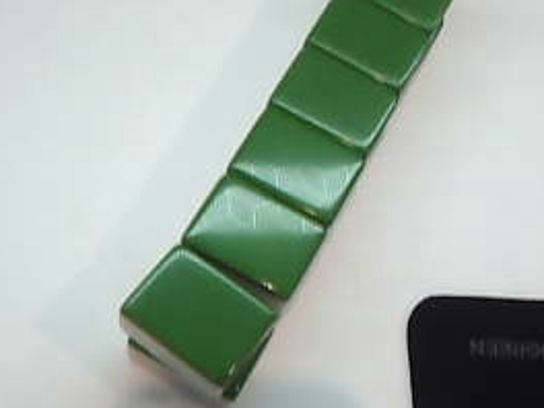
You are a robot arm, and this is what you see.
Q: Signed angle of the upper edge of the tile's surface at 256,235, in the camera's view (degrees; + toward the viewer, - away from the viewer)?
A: -24
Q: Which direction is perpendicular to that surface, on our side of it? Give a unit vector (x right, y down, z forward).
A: [0.16, -0.43, -0.89]
